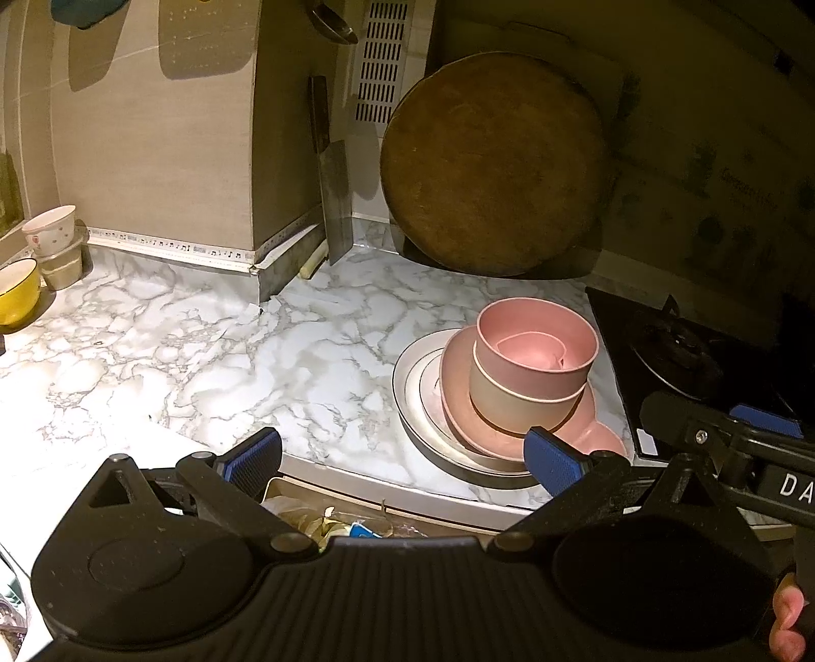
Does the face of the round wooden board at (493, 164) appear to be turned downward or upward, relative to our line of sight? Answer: down
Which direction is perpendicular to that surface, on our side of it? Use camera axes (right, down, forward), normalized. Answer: (0.04, 0.63, -0.77)
